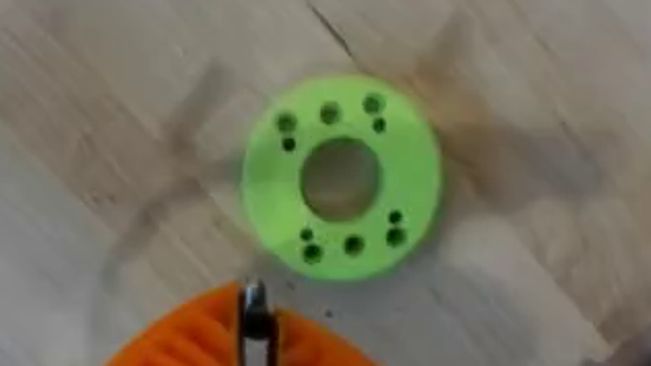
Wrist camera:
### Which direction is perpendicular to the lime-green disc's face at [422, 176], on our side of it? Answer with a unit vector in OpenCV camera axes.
(0.08, 0.03, -1.00)

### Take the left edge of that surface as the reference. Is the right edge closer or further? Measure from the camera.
Further

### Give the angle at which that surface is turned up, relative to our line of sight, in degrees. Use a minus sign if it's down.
-2

